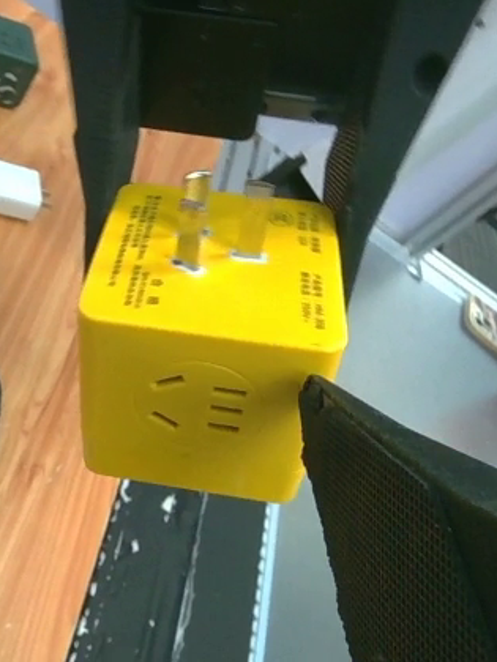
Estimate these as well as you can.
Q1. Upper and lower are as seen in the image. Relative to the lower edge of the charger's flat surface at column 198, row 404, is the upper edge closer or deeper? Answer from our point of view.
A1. Closer

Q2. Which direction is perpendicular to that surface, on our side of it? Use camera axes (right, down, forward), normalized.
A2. (-0.03, 0.66, -0.75)

